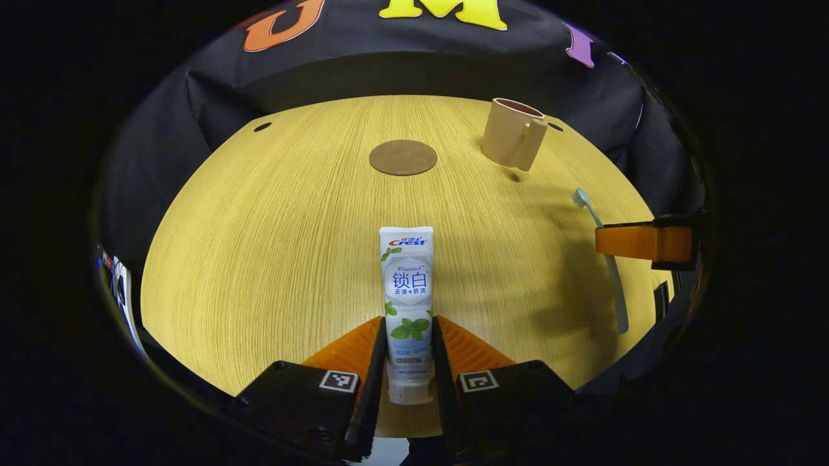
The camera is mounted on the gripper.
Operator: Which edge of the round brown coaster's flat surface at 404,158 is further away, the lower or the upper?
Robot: upper
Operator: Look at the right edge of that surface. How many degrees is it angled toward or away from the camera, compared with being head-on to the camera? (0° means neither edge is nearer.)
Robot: away by 1 degree
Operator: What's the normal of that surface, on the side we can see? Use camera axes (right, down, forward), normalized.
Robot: x=0.05, y=-0.52, z=-0.85
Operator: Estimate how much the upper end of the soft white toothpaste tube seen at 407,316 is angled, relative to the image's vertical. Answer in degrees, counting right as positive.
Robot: -1
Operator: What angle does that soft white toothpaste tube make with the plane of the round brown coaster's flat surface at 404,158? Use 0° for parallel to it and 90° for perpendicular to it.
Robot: 20 degrees
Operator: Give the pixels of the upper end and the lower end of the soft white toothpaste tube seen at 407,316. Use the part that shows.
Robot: 406,226 and 410,404
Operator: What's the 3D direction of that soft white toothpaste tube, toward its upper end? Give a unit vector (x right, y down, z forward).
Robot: x=-0.01, y=-0.98, z=0.19
